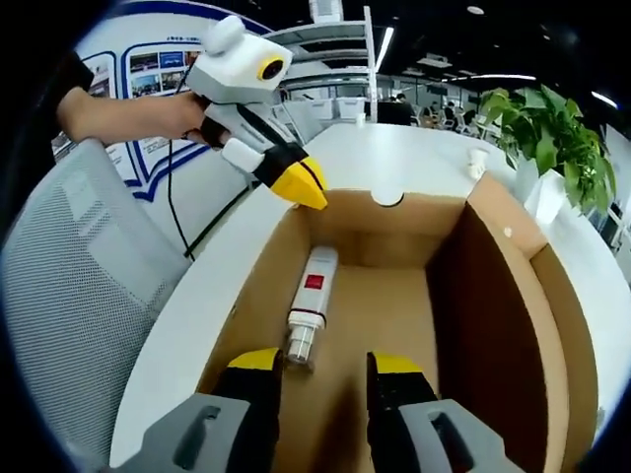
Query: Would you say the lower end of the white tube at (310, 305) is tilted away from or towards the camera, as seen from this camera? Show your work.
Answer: Ends: lower (293, 363); upper (327, 247)
Axis, upper to lower (right, down, forward): (-0.24, 0.65, -0.72)
Result: towards
